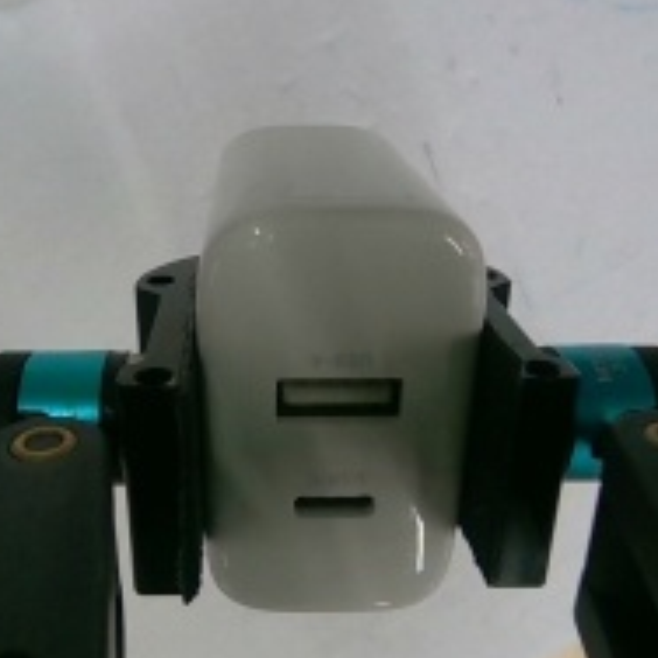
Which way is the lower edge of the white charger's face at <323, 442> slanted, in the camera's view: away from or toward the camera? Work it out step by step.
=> Normal (right, down, forward): (0.14, 0.34, -0.93)
Result: Away.
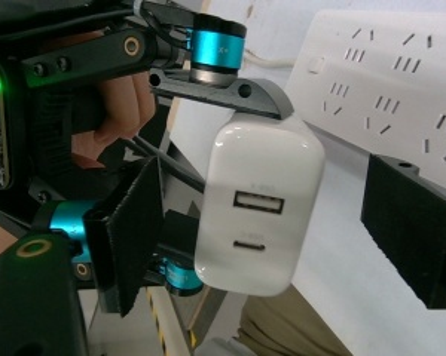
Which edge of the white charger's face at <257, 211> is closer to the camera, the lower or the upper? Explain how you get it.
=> Normal (right, down, forward): (-0.16, 0.31, -0.94)
Result: Upper.
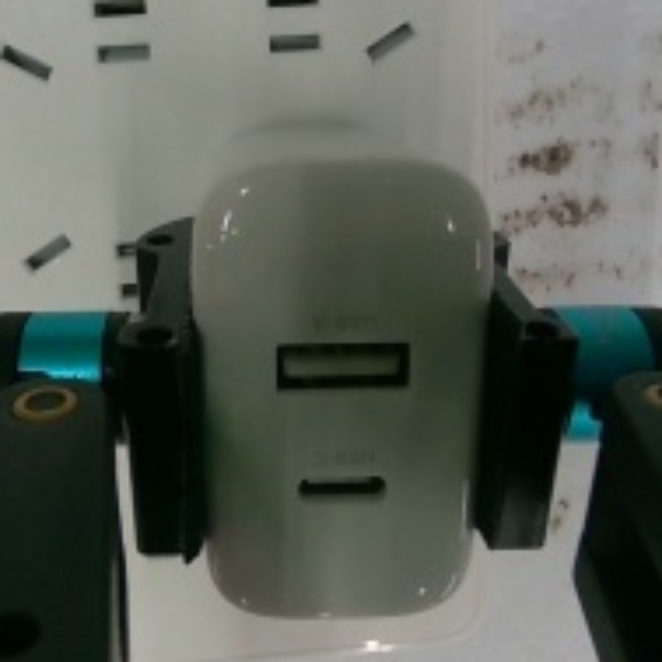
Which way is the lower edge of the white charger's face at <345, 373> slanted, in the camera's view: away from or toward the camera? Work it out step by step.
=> Normal (right, down, forward): (0.13, 0.27, -0.95)
Result: Away.
